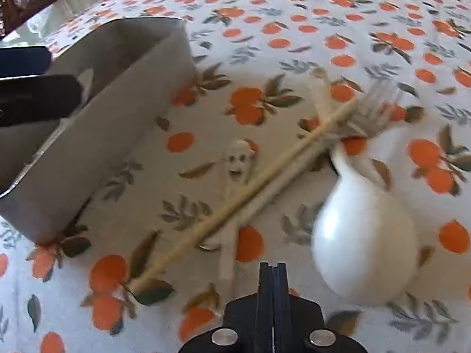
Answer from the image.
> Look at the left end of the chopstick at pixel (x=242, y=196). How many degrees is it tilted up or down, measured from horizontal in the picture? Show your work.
Ends: left (x=128, y=293); right (x=359, y=100)
Result: 40 degrees down
